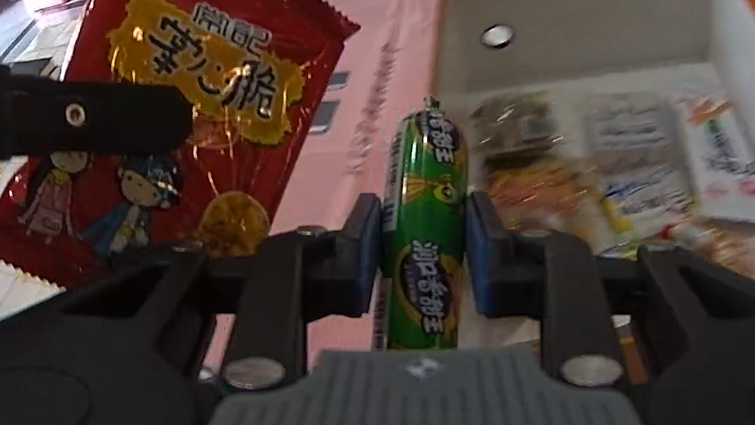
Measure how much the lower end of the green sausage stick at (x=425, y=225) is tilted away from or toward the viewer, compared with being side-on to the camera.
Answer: 27° toward
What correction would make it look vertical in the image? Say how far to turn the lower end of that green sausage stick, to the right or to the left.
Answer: turn it 4° right
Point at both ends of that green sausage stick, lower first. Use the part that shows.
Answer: (x=417, y=352) and (x=433, y=97)
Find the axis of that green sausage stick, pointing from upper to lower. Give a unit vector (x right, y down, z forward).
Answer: (-0.10, 0.89, -0.44)
